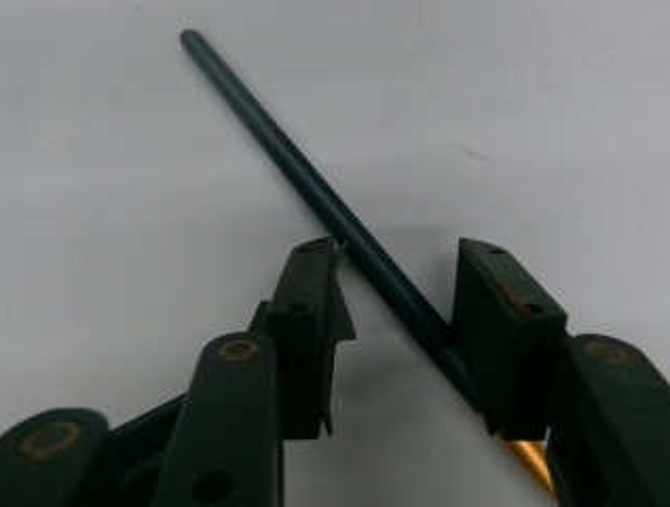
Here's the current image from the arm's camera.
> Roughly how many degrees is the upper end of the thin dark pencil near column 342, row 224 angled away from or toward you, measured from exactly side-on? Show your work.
Ends: upper column 184, row 30; lower column 489, row 405
Axis, lower to upper (right, down, forward): x=-0.63, y=-0.78, z=0.00
Result: Away from me by 3°
